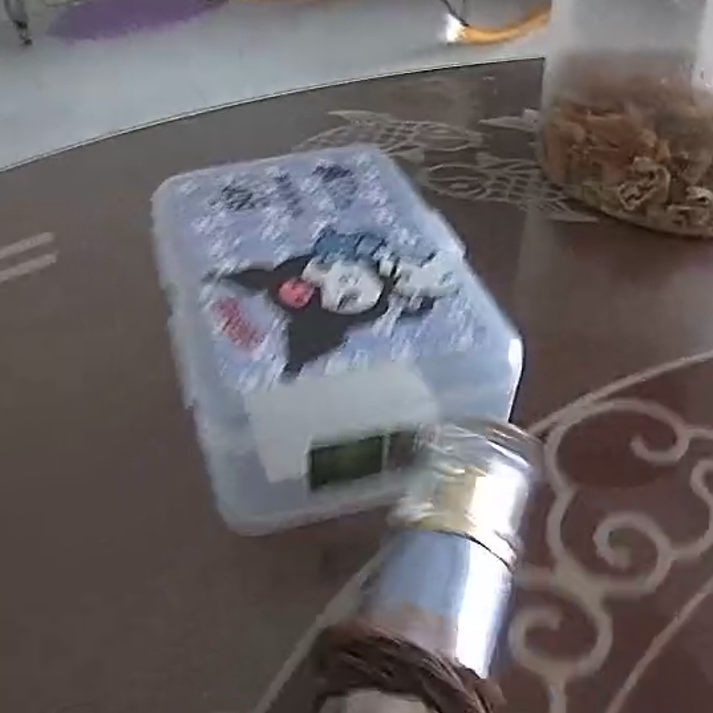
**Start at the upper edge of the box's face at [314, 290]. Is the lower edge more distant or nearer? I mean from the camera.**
Nearer.

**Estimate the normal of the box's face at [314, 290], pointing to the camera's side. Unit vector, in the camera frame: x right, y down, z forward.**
x=0.00, y=-0.75, z=-0.66

